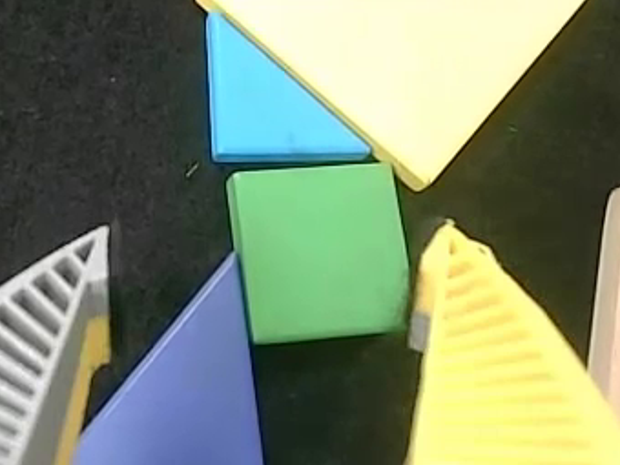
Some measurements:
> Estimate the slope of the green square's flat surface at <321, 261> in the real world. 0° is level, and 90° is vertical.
2°
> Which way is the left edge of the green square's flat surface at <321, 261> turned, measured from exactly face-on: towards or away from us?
Towards
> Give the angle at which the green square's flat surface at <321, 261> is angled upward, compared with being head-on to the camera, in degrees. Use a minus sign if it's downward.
9
